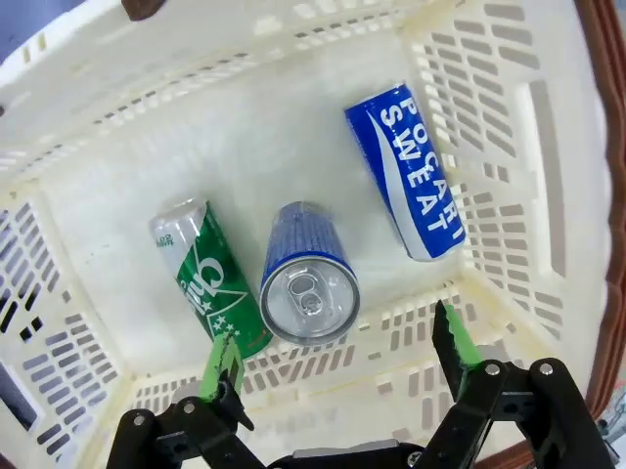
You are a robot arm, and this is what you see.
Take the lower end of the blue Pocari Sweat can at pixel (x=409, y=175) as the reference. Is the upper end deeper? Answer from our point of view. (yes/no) no
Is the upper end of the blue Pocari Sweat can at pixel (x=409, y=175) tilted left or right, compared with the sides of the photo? left
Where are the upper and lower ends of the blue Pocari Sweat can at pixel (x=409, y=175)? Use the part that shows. (x=376, y=94) and (x=437, y=258)
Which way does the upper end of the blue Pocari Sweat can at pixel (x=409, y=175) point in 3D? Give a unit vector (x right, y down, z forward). [-0.41, -0.87, -0.28]
